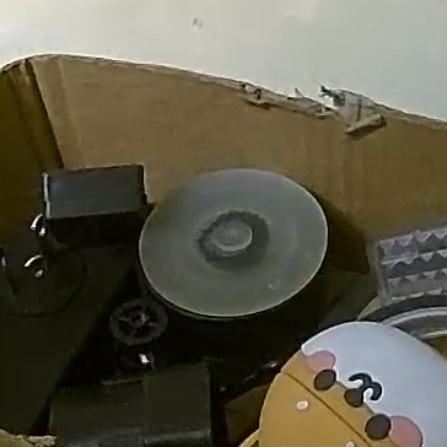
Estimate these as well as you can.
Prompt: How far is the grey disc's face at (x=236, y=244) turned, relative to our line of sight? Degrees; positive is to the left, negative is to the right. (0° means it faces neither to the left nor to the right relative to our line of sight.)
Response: 8

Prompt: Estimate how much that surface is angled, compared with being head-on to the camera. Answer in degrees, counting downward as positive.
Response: -39

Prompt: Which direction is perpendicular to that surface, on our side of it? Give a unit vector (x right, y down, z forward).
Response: x=-0.12, y=-0.65, z=-0.75

